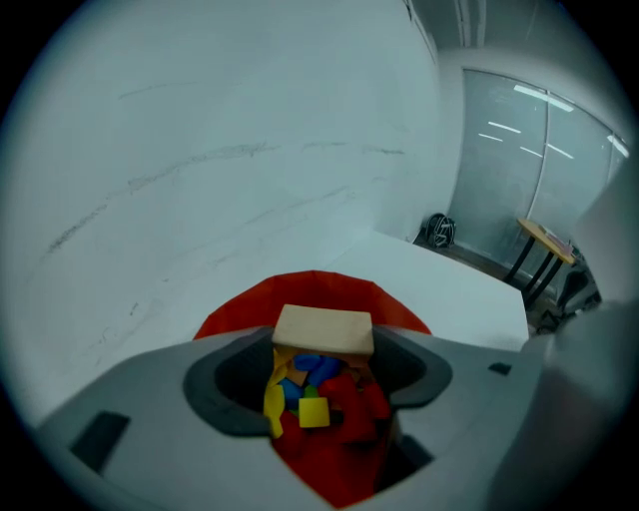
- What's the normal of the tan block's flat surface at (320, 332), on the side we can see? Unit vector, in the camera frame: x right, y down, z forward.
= x=-0.04, y=-0.65, z=-0.76
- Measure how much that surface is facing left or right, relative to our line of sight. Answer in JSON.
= {"direction": "left", "degrees": 2}
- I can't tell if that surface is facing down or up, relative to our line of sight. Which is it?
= Up.
